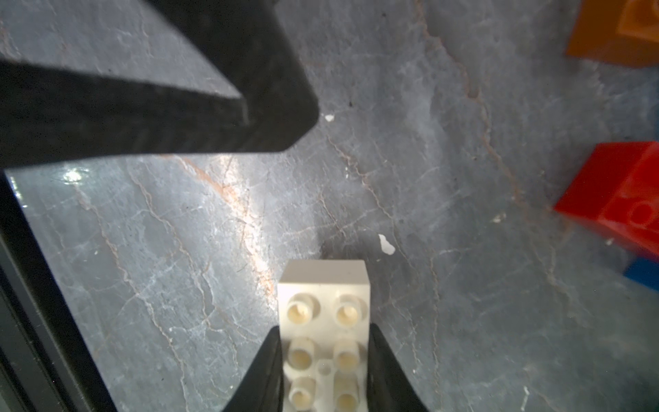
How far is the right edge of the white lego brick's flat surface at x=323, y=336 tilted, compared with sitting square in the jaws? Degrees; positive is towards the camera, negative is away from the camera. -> 3
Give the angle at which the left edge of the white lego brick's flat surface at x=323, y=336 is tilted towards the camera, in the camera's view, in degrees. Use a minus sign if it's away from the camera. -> -4
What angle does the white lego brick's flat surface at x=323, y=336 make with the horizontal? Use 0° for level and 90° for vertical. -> 5 degrees
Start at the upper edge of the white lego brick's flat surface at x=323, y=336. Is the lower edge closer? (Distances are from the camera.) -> nope
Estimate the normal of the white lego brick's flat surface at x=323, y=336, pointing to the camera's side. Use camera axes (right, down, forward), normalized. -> x=-0.03, y=0.13, z=-0.99
